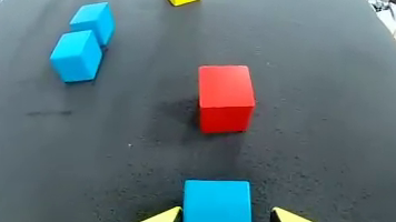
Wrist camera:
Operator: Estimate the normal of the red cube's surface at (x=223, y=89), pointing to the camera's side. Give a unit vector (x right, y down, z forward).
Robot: (-0.03, -0.53, -0.85)
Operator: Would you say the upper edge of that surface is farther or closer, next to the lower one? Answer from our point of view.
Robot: Farther.
